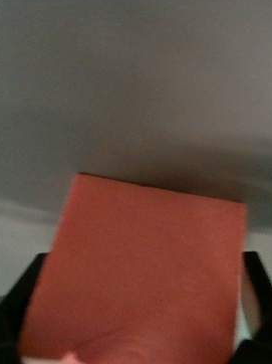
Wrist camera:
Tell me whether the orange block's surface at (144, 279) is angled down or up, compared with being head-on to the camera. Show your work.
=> Normal (right, down, forward): [0.00, -0.52, -0.85]
Result: Up
